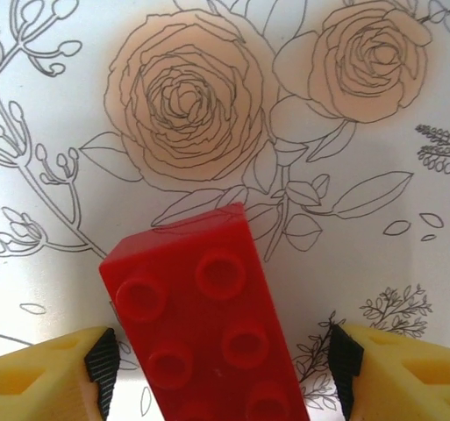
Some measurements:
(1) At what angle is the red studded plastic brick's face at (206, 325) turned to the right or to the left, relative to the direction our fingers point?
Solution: 1 deg left
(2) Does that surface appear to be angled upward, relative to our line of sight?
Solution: No
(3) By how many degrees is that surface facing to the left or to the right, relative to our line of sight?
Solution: 3 deg left
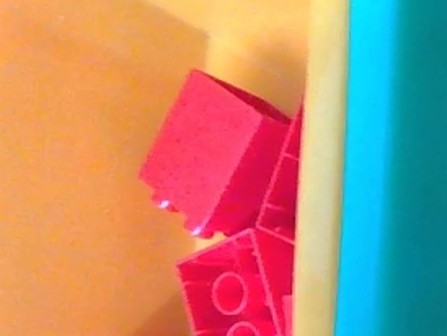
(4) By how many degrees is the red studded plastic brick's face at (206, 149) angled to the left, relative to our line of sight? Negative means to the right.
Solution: 42
